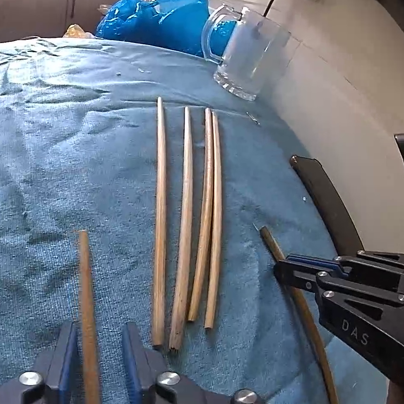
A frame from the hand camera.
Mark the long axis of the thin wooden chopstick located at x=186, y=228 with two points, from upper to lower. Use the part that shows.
x=186, y=106 and x=172, y=350
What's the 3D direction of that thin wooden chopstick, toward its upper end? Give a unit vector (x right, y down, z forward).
x=0.01, y=-0.76, z=0.65
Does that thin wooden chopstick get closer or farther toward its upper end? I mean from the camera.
Farther
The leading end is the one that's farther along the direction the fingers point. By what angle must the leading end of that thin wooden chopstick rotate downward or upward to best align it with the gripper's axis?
Turn it down by 51 degrees
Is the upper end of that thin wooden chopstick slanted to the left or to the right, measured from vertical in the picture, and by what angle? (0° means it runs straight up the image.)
Right by 3 degrees
